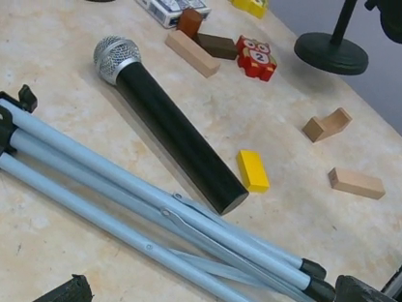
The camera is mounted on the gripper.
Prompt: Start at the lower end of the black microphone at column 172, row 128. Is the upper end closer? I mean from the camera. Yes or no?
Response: No.

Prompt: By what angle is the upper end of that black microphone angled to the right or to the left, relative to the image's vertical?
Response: To the left by 40 deg.

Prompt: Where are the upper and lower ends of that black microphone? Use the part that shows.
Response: column 99, row 41 and column 236, row 206

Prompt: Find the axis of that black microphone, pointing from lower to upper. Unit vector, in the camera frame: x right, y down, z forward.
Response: (-0.61, -0.72, 0.32)

